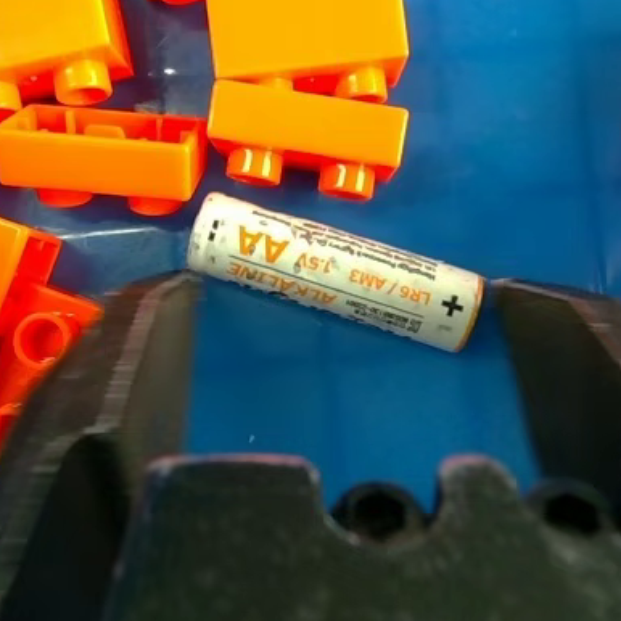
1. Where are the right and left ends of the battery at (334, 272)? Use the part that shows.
(477, 315) and (193, 230)
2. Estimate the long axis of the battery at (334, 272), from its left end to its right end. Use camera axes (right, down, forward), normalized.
(0.96, 0.29, 0.06)
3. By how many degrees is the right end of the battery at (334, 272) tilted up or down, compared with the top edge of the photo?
17 deg down.
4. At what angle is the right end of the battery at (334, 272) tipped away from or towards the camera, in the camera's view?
5 deg away from the camera.
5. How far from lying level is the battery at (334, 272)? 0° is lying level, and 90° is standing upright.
2 deg.
